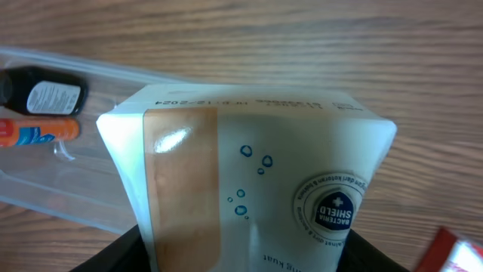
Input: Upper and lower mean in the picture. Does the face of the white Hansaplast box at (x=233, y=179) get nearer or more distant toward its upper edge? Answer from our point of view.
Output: Nearer.
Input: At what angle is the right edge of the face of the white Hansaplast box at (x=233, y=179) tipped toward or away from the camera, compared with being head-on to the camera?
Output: 5° toward the camera.
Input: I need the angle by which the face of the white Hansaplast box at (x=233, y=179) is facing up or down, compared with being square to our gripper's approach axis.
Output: 4° up.
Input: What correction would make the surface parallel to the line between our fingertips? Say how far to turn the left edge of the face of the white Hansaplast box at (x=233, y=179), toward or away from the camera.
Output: Turn it 3° toward the camera.
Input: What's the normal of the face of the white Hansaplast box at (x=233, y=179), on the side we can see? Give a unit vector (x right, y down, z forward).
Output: [-0.04, 0.35, -0.93]
